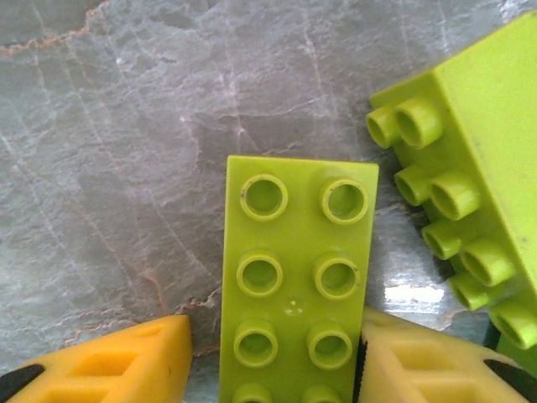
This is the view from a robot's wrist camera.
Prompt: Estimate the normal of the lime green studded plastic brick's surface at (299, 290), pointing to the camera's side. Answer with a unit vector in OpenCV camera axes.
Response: x=0.02, y=0.14, z=-0.99

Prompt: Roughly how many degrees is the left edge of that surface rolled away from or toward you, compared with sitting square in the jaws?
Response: Toward by 2°

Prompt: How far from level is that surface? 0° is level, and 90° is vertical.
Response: 2°

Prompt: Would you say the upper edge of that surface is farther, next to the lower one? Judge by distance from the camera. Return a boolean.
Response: False

